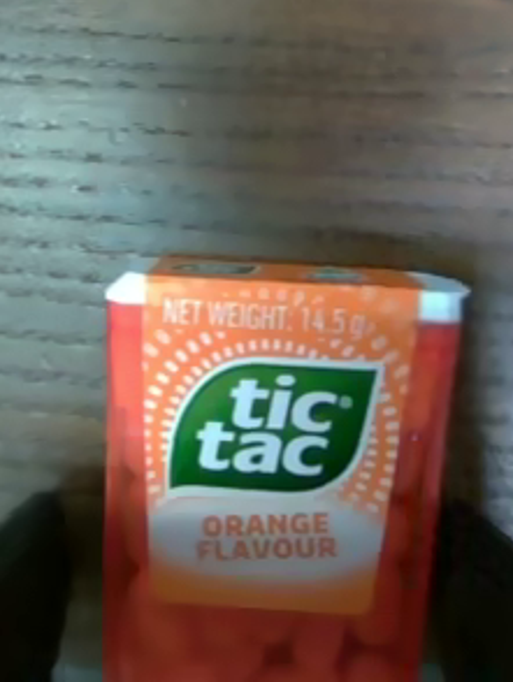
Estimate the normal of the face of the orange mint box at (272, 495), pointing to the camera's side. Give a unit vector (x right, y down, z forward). x=0.04, y=0.22, z=-0.97
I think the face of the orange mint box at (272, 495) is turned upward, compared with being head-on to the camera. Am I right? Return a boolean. False
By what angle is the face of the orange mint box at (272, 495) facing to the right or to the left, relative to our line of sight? To the right by 4°.
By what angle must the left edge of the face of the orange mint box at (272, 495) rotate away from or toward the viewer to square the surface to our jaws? Turn it away from the viewer by 4°.
